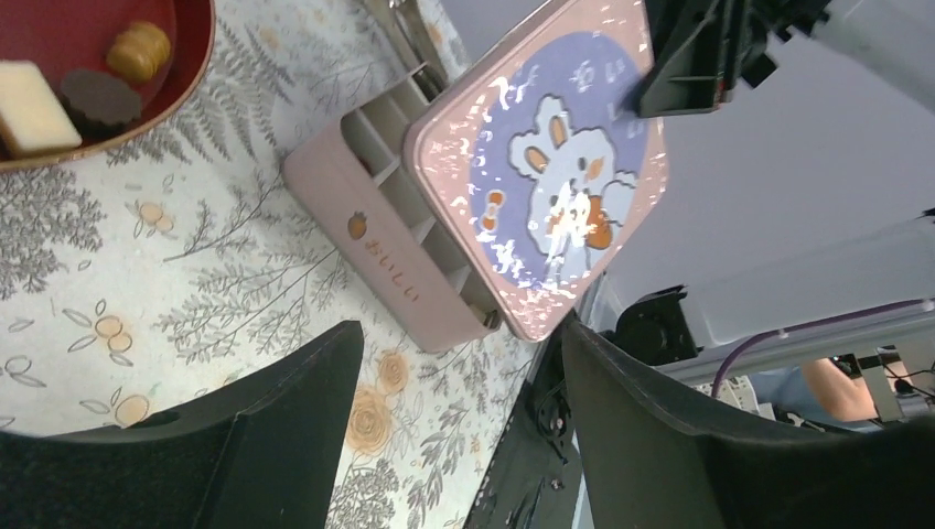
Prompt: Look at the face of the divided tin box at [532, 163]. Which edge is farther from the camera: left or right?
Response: the right edge

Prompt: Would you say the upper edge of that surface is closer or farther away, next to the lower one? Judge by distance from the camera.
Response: closer

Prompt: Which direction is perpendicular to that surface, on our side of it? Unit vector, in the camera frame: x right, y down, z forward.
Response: (0.61, 0.29, -0.74)

